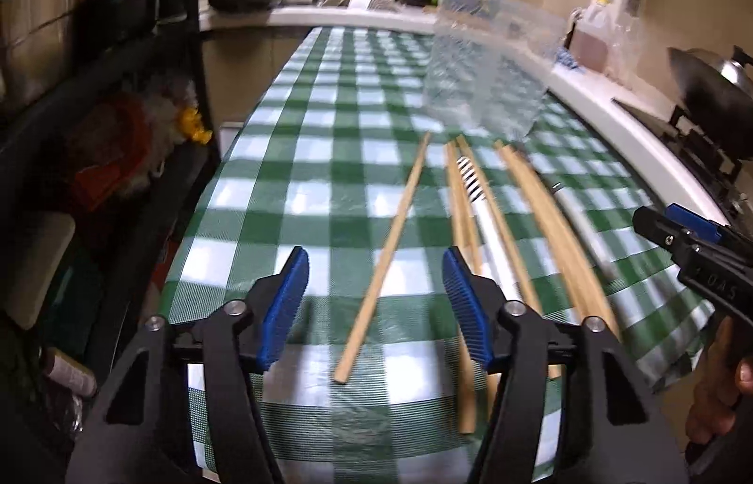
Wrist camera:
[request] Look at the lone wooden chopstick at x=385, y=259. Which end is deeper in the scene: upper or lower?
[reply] The upper end
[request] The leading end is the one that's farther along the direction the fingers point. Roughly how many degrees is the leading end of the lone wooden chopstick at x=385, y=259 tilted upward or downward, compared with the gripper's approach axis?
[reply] 22° upward
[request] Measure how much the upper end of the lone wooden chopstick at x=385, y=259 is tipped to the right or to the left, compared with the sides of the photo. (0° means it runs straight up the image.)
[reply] 20° to the right
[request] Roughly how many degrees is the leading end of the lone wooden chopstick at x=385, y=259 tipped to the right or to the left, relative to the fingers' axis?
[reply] 18° to the right
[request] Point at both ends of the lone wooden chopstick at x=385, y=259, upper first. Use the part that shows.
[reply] x=428, y=132 and x=338, y=383
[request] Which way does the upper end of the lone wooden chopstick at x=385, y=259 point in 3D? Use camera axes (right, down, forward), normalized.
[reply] (0.29, -0.73, 0.62)
